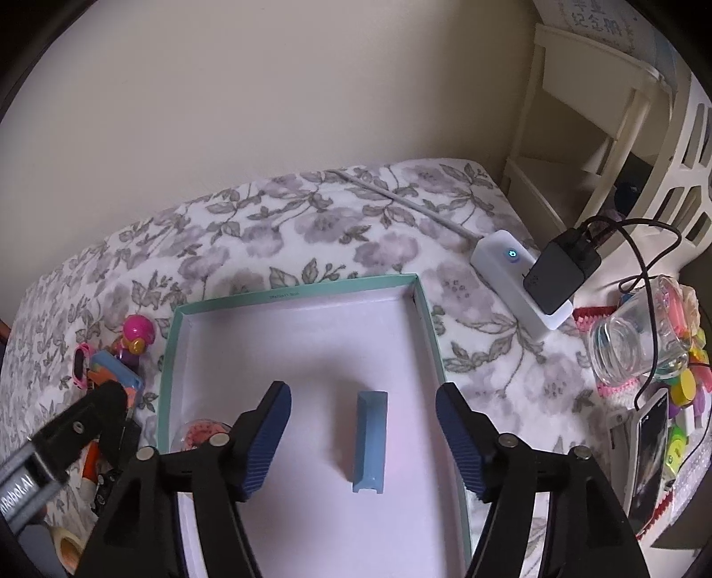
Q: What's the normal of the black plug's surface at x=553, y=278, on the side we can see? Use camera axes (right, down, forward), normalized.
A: (-0.86, 0.46, -0.19)
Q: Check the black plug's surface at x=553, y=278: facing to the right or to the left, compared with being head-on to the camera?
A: left
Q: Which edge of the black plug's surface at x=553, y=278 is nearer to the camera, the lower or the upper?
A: upper
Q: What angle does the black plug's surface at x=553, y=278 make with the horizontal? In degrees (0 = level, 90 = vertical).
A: 87°
